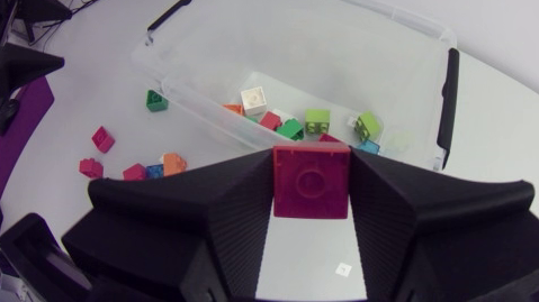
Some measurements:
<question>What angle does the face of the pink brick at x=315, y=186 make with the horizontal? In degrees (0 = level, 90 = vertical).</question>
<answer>39 degrees</answer>
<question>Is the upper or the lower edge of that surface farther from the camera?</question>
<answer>the lower edge</answer>
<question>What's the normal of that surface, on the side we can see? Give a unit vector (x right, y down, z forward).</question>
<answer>[-0.18, 0.29, -0.94]</answer>
